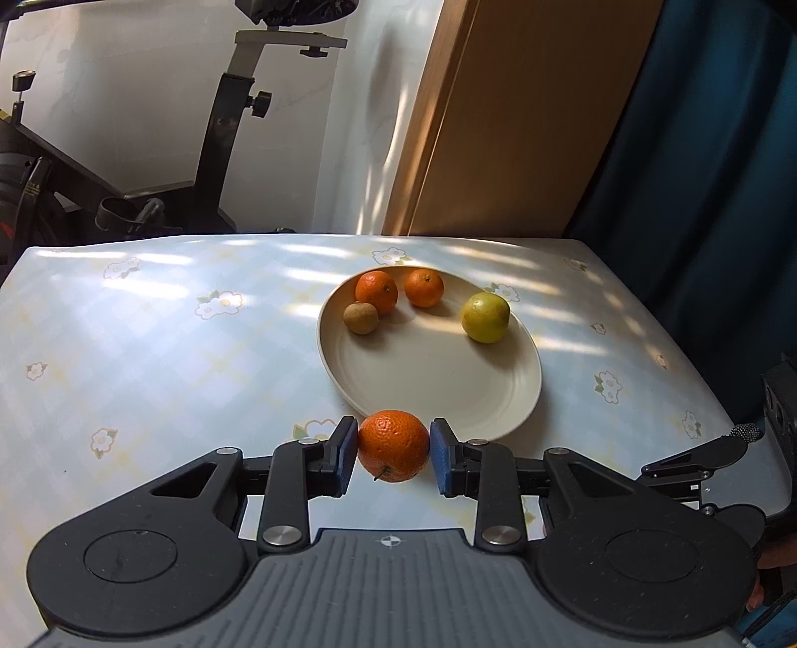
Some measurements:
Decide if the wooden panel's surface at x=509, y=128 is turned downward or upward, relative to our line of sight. down
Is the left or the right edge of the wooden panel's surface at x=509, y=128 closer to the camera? left
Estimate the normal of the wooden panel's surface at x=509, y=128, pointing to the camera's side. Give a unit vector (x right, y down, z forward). [0.32, 0.72, -0.61]
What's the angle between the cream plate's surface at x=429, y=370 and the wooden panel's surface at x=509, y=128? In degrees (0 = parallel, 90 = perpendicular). 90°
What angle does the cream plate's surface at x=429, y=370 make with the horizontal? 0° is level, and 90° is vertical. 1°
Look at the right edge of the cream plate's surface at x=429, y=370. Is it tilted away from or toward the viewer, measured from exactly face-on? away
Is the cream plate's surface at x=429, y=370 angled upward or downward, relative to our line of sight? up
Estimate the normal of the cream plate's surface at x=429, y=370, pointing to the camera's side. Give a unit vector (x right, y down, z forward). [0.22, -0.68, -0.69]
